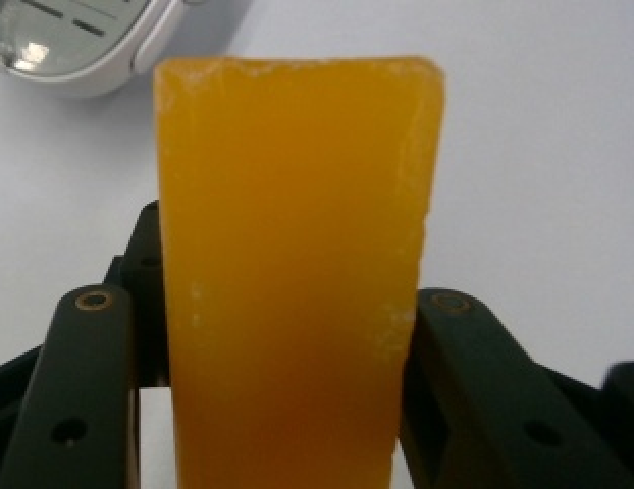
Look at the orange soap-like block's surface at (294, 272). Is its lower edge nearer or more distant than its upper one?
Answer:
More distant.
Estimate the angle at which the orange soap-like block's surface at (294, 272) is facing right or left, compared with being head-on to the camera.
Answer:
Right by 10°.
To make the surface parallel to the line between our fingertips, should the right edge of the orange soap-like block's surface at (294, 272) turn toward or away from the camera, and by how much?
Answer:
0°.
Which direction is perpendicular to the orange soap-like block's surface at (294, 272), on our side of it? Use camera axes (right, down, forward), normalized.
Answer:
(0.20, 0.27, -0.94)
